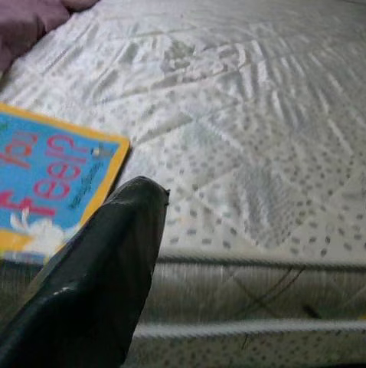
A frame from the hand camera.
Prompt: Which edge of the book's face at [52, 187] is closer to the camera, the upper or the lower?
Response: Lower

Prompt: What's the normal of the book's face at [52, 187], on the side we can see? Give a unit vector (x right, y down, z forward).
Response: (0.20, -0.71, -0.68)

